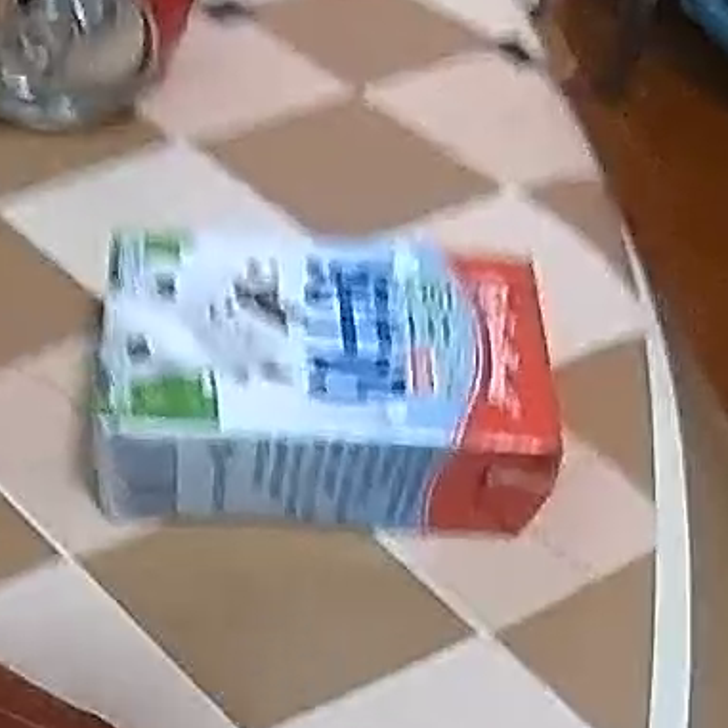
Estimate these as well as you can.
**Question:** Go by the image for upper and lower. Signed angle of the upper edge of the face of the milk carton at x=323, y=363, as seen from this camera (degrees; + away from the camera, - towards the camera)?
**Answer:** 36

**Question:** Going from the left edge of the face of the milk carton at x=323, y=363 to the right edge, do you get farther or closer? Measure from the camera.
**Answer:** Farther.

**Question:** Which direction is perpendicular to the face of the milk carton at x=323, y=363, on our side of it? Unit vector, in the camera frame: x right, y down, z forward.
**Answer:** [0.16, -0.59, -0.79]

